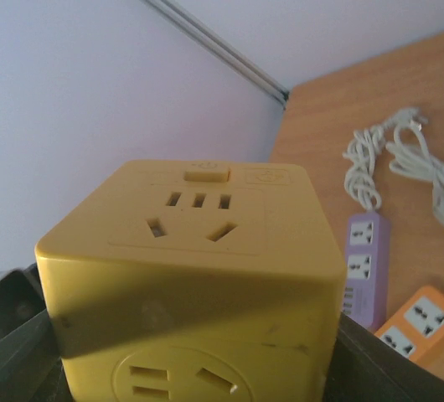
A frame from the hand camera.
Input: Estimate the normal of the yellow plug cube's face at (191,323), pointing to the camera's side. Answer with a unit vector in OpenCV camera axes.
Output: (-0.07, 0.40, -0.91)
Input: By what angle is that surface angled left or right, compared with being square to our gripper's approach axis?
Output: 8 degrees left
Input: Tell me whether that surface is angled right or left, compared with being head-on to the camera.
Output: Left
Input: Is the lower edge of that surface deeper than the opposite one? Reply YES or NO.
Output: YES
